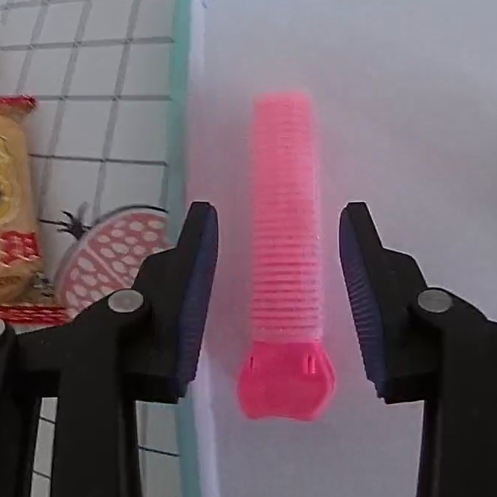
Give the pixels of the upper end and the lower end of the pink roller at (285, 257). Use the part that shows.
(283, 92) and (286, 420)
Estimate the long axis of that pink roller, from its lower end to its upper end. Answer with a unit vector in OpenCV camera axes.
(0.02, -0.99, 0.16)
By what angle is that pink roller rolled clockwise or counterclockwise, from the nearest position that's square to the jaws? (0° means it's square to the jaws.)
0 degrees.
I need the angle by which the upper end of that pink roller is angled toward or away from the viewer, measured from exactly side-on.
9 degrees away.
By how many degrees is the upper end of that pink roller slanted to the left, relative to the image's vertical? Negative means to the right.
0
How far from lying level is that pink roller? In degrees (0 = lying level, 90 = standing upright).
3 degrees.
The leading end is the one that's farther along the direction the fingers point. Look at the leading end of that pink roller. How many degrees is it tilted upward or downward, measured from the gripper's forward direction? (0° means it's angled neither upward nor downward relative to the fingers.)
47 degrees up.
